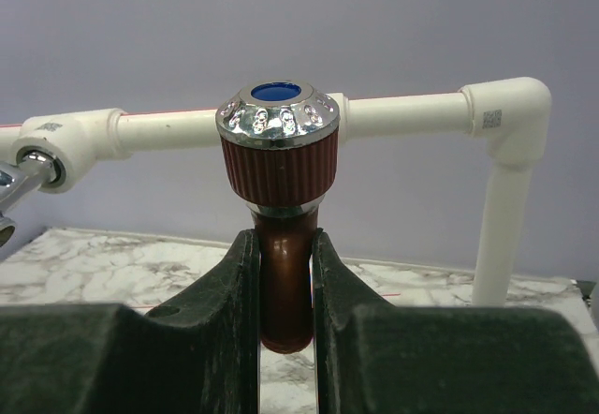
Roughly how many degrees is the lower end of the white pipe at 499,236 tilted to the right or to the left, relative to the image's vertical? to the left by 10 degrees
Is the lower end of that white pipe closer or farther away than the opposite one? farther away
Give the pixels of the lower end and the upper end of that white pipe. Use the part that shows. 486,308 and 512,165
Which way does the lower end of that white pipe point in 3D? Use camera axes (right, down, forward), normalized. [0.11, 0.85, 0.51]
